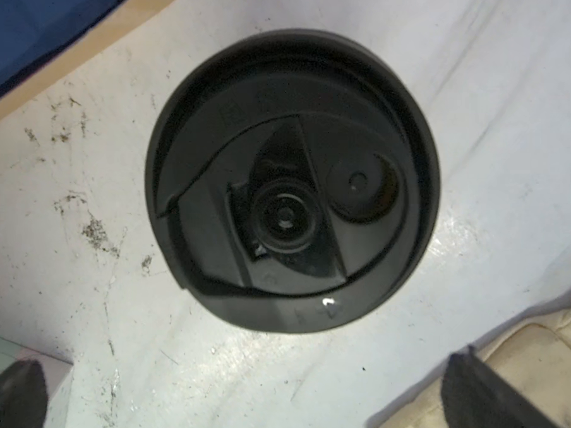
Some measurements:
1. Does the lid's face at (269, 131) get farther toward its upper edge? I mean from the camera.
no
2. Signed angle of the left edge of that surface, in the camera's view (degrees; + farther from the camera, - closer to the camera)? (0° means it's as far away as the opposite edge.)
3
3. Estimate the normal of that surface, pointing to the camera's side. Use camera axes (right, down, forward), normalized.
x=-0.02, y=0.37, z=-0.93
